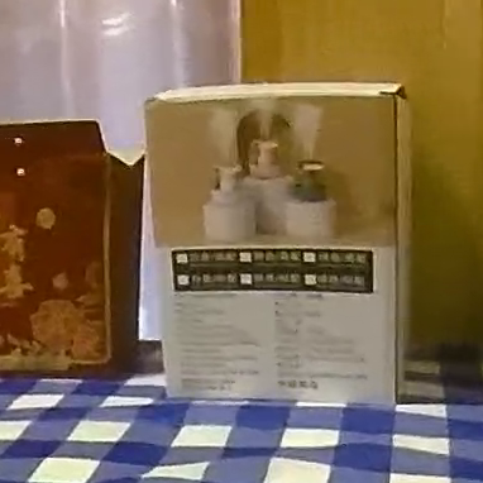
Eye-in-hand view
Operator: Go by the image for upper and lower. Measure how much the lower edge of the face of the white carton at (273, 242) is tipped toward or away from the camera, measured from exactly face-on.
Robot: Away from the camera by 7°
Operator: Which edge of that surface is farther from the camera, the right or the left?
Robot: The left edge
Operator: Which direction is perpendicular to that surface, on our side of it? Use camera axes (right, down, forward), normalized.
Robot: (-0.21, 0.12, -0.97)
